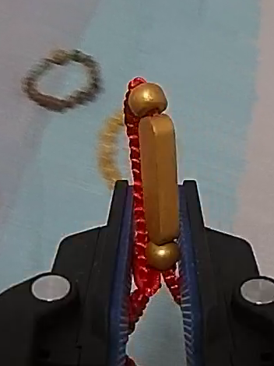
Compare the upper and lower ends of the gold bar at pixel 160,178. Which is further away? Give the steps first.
Ends: upper 155,114; lower 164,243
Axis, lower to upper (right, down, forward): [-0.07, -0.98, -0.17]
Result: Lower.

